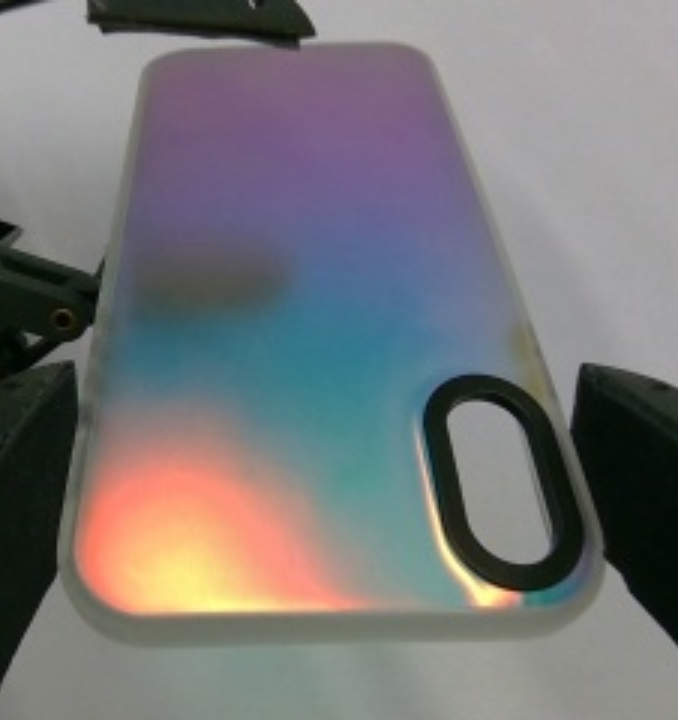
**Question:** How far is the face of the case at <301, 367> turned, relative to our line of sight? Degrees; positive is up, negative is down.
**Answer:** 33

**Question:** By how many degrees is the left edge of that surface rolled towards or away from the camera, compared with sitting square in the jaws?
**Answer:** 0 deg.

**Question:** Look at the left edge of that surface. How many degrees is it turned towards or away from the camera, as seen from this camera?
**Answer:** 4 deg towards the camera.

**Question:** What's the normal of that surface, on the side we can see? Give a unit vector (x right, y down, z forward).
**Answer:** [0.10, -0.55, -0.83]

